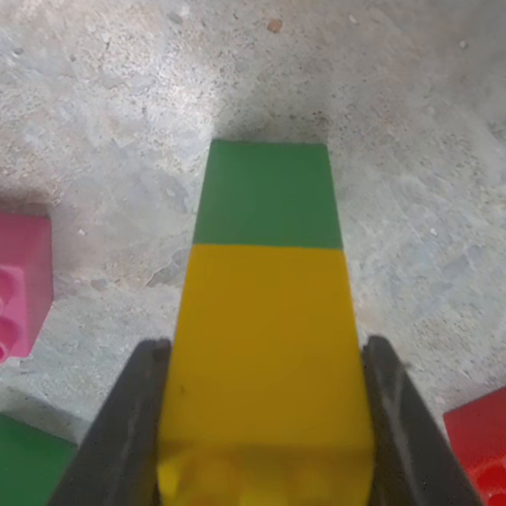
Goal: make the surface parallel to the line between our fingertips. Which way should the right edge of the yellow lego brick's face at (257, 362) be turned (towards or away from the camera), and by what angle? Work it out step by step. Normal (right, down, forward): x=0.06, y=-0.74, z=-0.67
Line between the fingertips: x=1.00, y=0.01, z=-0.01
Result: Turn it towards the camera by 4 degrees
